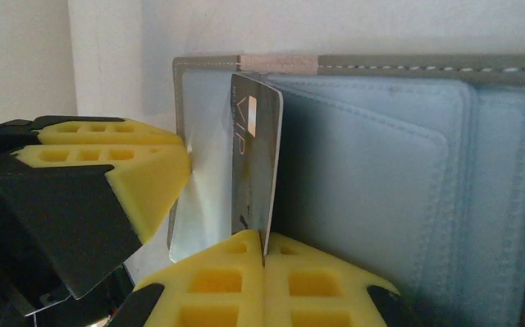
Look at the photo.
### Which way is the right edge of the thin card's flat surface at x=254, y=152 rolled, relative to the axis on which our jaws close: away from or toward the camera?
toward

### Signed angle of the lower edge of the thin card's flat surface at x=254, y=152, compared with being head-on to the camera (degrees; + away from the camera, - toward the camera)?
4

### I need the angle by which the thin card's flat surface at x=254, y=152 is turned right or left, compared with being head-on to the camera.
left by 72 degrees

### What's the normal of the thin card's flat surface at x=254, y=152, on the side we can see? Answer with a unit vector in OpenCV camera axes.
[-0.94, 0.04, -0.33]

